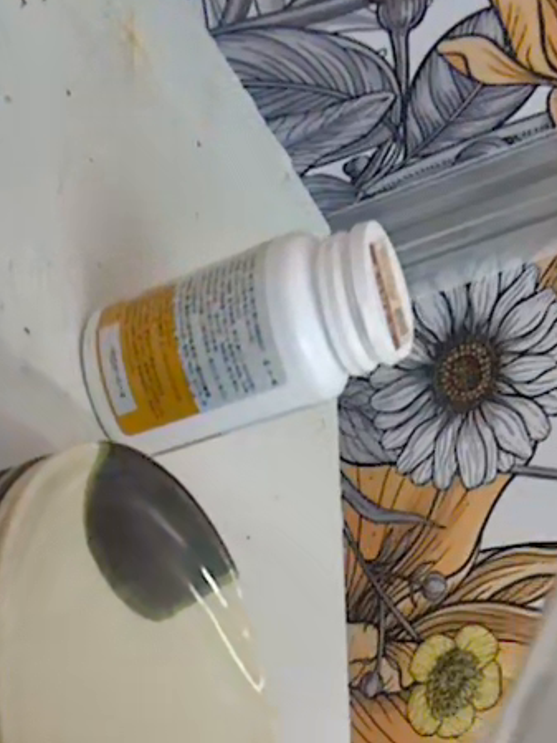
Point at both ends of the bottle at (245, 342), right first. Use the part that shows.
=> (404, 277) and (91, 405)
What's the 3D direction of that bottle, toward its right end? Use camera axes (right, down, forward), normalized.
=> x=0.90, y=-0.30, z=-0.30
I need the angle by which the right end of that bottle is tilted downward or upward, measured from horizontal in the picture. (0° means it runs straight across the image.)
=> 22° up
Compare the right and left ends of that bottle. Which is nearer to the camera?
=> Right
